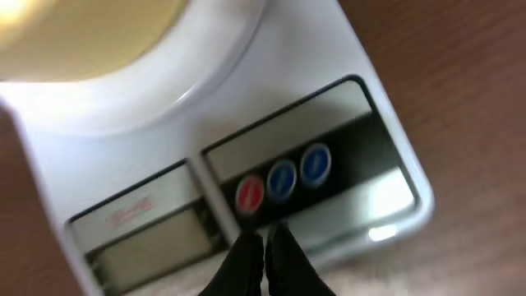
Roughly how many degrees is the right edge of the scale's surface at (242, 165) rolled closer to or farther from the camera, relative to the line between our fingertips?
9° closer to the camera.
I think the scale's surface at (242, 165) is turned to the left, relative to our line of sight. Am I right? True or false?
True.
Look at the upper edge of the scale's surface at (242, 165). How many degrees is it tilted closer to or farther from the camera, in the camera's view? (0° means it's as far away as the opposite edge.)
7° closer to the camera.
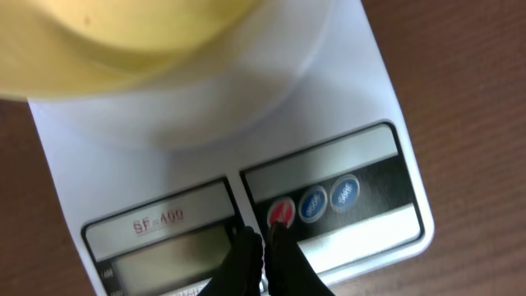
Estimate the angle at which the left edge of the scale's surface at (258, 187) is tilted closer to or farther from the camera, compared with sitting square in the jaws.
0°.
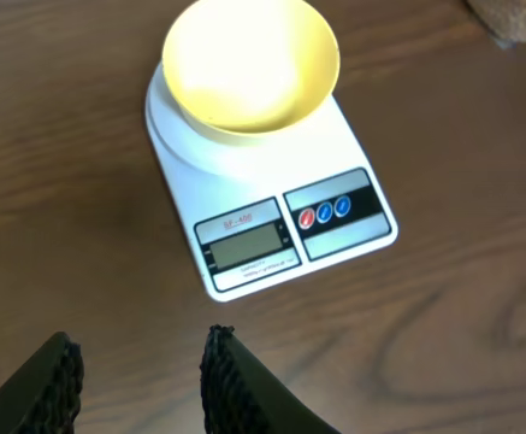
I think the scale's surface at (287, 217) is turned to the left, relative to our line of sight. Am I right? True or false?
False.
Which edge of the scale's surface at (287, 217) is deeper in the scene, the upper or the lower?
The upper edge.
